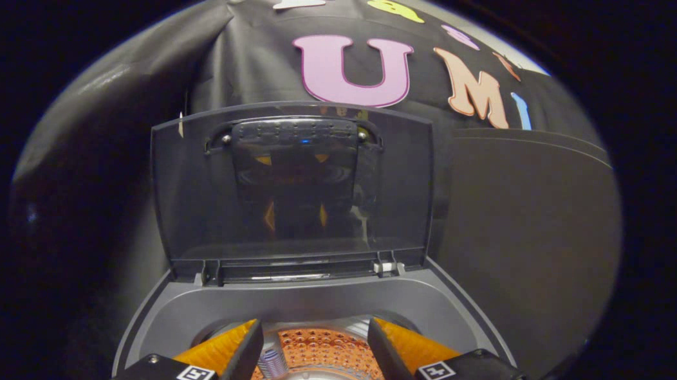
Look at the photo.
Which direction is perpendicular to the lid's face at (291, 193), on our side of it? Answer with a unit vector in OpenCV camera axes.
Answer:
(0.20, 0.13, -0.97)
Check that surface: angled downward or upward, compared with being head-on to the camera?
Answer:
Down
